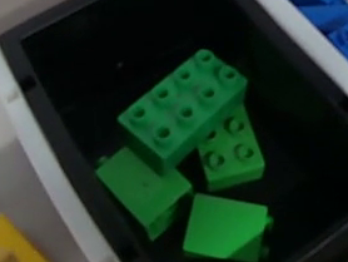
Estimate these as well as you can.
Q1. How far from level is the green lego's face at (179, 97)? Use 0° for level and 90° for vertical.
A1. 8°

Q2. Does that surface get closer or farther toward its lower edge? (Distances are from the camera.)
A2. closer

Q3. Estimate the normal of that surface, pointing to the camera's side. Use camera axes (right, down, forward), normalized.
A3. x=0.06, y=-0.50, z=-0.87

